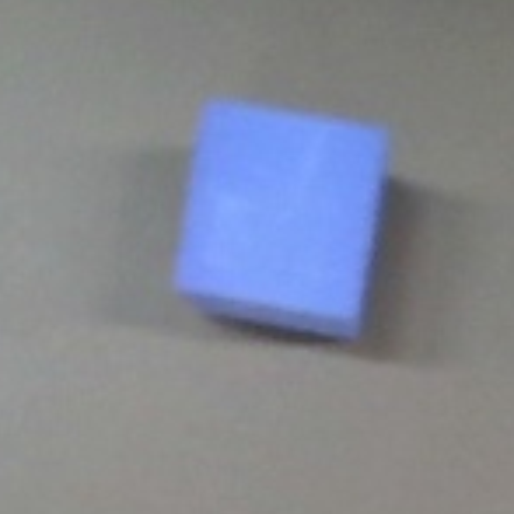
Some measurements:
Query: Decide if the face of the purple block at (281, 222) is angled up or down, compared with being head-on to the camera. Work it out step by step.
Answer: Normal (right, down, forward): (-0.07, -0.15, -0.99)
Result: up
